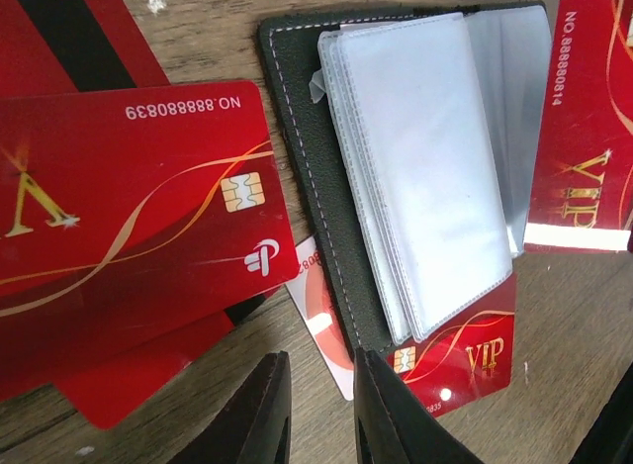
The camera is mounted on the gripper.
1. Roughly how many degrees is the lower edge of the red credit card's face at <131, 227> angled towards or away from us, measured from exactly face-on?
1 degree away from us
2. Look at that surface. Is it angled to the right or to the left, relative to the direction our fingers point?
To the right
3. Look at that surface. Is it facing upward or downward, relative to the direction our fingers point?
Upward
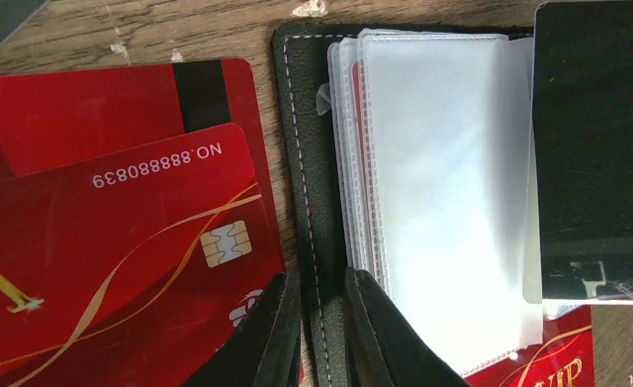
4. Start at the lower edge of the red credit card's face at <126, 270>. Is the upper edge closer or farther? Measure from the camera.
Closer
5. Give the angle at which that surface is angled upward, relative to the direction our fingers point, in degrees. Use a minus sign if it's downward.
24
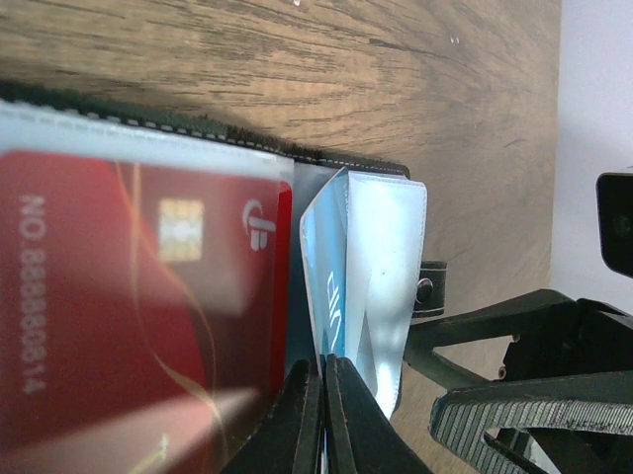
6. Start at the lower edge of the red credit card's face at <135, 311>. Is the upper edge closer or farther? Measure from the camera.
Closer
